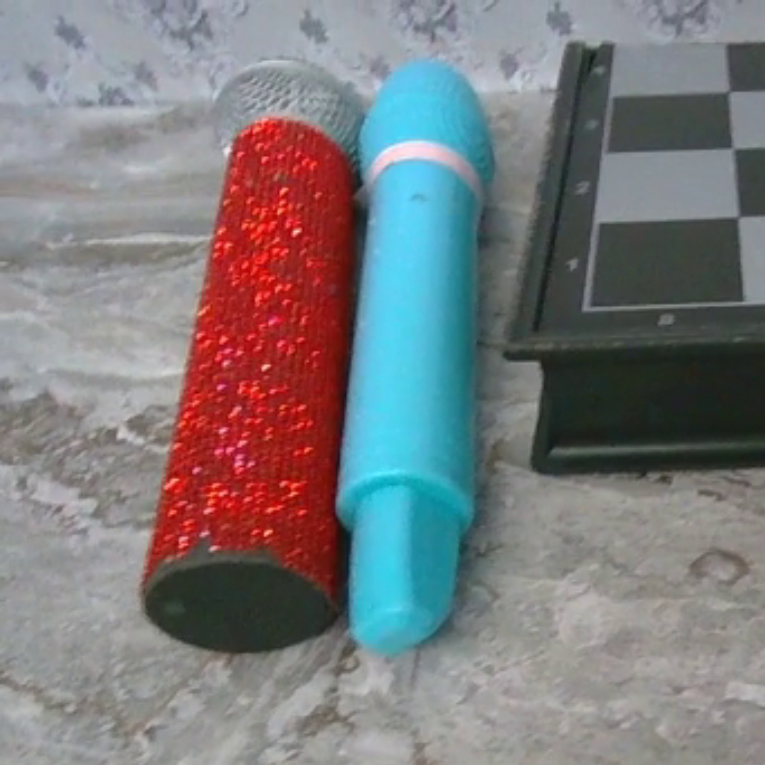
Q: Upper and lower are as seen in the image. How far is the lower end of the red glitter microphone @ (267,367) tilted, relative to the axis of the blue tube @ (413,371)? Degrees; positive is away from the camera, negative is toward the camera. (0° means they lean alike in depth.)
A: -4
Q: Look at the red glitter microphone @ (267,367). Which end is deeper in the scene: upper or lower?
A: Upper.
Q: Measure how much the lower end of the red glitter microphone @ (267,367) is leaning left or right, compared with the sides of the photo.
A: Left by 6 deg.
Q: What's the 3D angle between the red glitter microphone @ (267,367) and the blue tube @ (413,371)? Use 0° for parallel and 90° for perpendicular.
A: 4 deg.
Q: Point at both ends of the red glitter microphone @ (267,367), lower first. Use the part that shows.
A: (238,652) and (300,63)
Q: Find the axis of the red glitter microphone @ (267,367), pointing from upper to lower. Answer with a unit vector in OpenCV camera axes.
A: (-0.01, 0.67, -0.74)
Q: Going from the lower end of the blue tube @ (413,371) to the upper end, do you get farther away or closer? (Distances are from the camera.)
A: Farther away.
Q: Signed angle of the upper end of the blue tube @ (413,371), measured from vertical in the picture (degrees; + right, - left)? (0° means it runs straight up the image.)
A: 3
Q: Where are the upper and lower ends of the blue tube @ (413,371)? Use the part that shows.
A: (430,62) and (398,654)
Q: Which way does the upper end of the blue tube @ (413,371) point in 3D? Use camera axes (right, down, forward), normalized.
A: (0.07, -0.71, 0.70)
